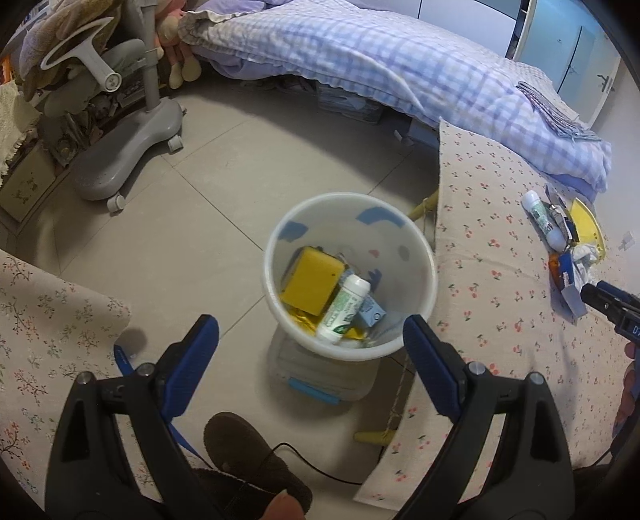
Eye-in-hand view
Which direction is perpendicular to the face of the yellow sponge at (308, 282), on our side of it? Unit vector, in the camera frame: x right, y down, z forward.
(-0.07, 0.23, -0.97)

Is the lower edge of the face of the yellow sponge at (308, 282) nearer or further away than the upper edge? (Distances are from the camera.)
further away

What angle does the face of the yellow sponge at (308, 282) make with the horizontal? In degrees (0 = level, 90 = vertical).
40°

